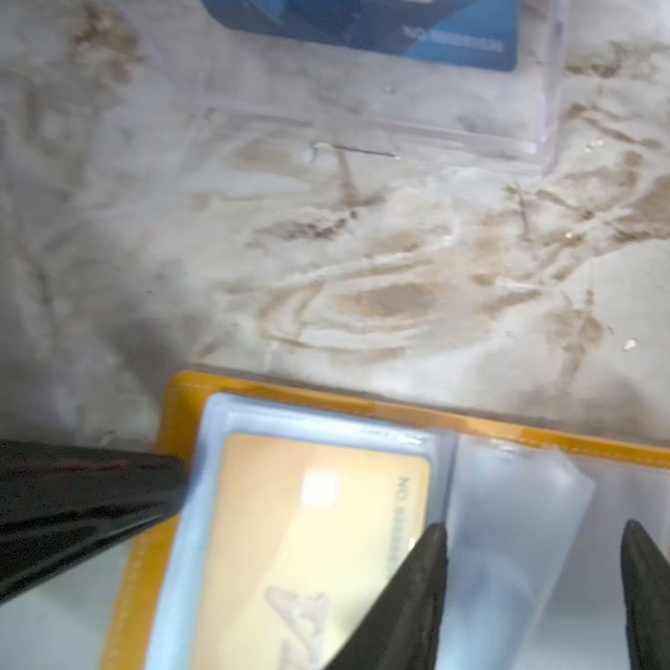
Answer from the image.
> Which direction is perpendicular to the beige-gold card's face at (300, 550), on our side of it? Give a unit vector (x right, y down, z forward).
(-0.45, -0.05, -0.89)
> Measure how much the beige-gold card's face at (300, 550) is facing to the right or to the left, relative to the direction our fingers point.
0°
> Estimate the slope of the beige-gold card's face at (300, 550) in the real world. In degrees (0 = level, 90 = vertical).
2°
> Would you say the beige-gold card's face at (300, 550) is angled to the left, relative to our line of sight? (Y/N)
Y
